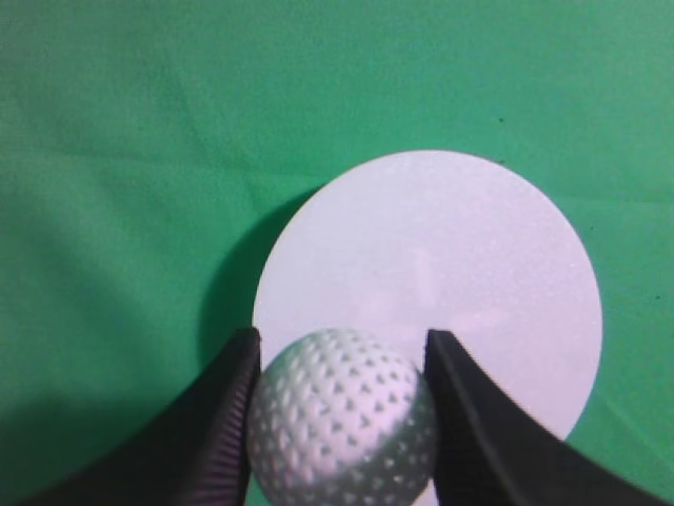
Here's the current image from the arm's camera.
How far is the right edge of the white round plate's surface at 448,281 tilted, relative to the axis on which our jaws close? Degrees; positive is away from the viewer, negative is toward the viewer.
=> 2
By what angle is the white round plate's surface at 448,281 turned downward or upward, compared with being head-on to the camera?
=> down by 3°
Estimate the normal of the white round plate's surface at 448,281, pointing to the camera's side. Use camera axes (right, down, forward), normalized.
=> x=0.04, y=0.00, z=-1.00
